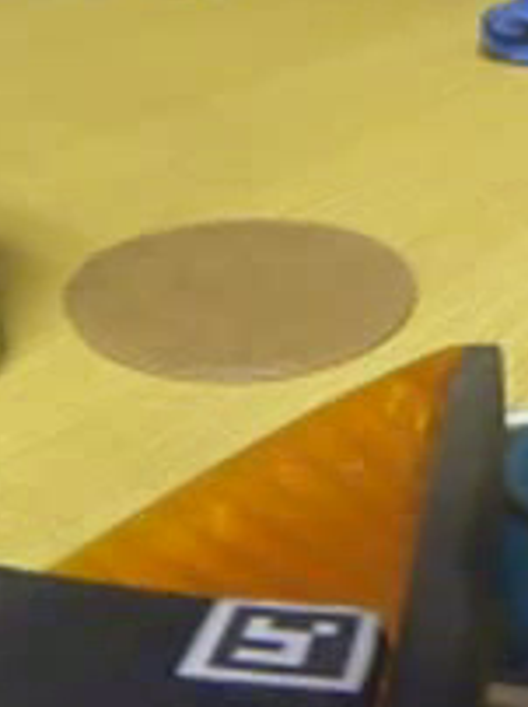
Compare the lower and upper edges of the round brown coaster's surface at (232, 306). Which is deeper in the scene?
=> Upper
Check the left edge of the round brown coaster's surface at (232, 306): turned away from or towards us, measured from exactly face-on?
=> Away
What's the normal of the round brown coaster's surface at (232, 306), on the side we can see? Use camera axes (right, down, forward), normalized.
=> (-0.10, -0.83, -0.55)
